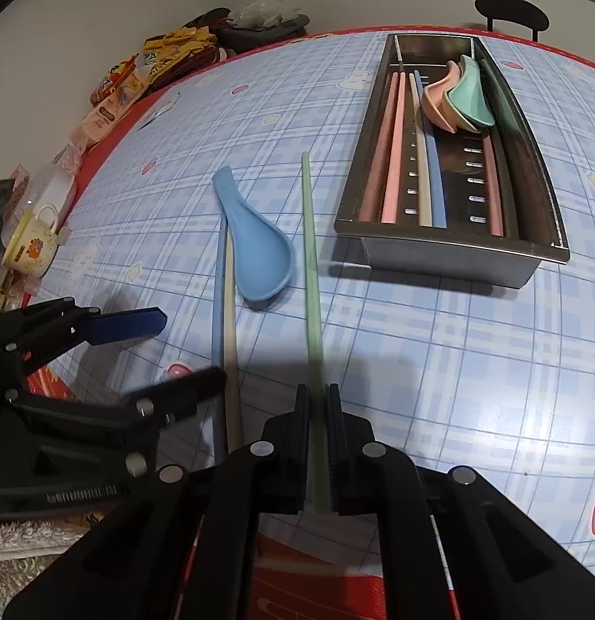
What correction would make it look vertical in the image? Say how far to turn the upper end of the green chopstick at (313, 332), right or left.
Turn it right by 2°
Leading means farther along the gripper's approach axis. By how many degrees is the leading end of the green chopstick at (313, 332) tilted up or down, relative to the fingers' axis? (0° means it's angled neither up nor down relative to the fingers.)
Up by 53°
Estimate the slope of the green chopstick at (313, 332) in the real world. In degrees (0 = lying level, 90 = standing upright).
0°
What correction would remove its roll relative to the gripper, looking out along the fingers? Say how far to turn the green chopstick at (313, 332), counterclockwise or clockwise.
Turn it clockwise by 3°
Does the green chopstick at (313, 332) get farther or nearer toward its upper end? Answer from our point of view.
Farther
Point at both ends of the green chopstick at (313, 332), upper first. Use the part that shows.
(306, 152) and (321, 512)
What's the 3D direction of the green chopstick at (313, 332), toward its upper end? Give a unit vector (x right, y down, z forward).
[-0.02, -0.92, 0.40]
